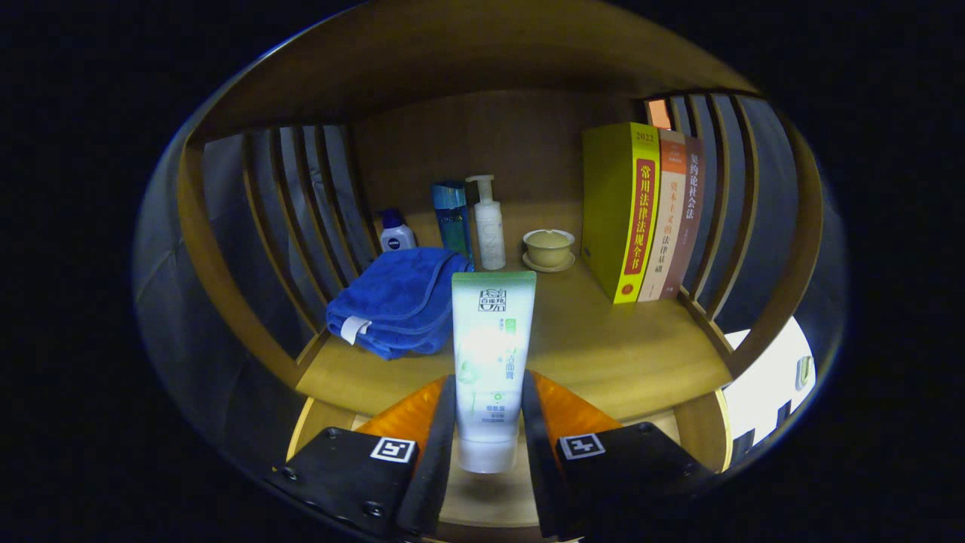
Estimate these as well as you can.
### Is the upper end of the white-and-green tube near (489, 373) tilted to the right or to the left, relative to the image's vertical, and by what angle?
to the right by 3 deg

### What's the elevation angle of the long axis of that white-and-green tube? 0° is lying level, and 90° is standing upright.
50 deg

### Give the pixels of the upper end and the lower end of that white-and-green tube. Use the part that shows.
(494, 270) and (483, 473)

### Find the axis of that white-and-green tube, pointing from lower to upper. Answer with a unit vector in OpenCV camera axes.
(0.04, -0.99, 0.12)

